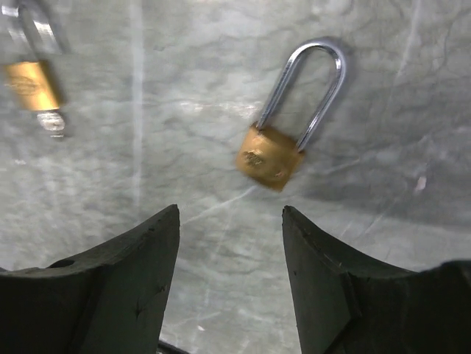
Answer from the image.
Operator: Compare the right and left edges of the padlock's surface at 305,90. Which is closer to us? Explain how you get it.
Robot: Normal (right, down, forward): (-0.42, 0.52, -0.74)
Result: The right edge.
